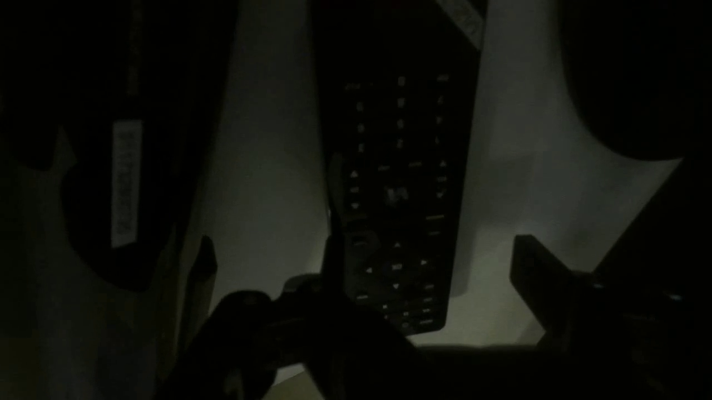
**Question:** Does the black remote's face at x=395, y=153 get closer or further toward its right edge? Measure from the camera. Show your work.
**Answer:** Normal (right, down, forward): [0.19, 0.53, -0.83]
Result: Further.

